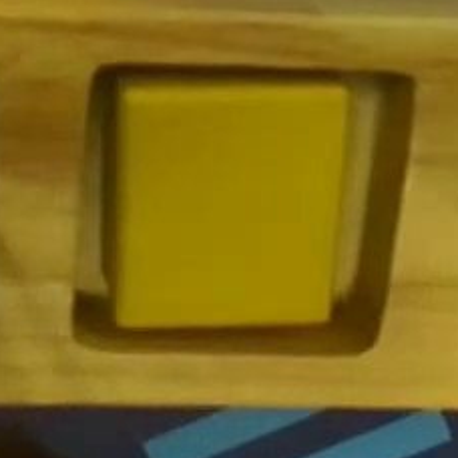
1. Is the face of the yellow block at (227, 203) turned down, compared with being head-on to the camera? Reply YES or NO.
YES
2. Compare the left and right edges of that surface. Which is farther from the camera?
the right edge
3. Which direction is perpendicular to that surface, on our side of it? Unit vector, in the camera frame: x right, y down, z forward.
x=0.15, y=0.50, z=-0.85
